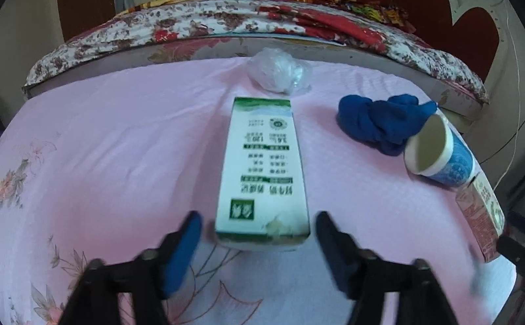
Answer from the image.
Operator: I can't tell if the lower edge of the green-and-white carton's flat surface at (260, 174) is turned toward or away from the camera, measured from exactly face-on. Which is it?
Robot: Toward.
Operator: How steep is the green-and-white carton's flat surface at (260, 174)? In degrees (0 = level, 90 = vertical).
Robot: 1 degree.
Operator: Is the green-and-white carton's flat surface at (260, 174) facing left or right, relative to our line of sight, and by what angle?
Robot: 4 degrees right.
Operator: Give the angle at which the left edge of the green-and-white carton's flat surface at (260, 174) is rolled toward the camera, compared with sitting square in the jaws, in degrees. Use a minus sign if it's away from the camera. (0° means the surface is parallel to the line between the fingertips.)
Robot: 2
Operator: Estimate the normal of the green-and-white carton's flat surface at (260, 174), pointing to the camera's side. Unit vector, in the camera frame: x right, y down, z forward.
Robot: x=0.07, y=-0.65, z=-0.76
